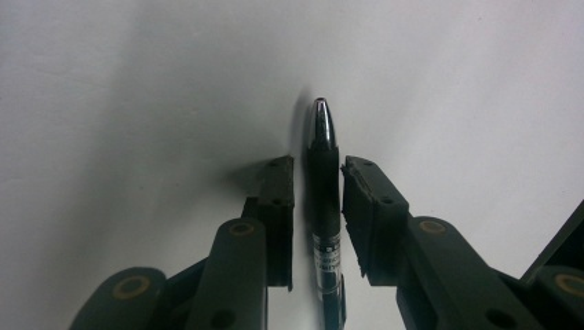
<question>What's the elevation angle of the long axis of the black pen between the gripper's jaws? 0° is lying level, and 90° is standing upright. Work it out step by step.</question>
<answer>Ends: upper (x=320, y=98); lower (x=331, y=329)
Axis, lower to upper (right, down, forward): (-0.09, -0.86, -0.49)
Up: (0.42, 0.45, -0.78)
Result: 2 degrees.</answer>
